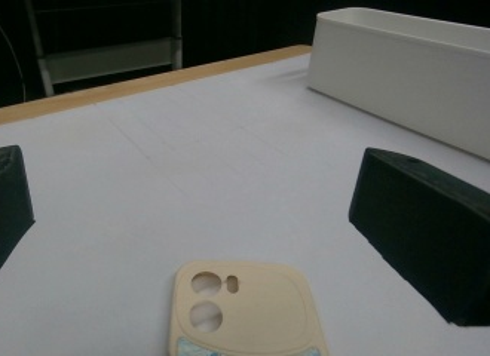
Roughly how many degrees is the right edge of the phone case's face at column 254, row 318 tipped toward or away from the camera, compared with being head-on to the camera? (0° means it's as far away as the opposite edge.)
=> 12° away
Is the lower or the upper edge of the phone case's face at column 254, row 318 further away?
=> upper
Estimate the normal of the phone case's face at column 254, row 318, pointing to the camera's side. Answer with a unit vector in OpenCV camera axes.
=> (0.15, -0.78, -0.61)
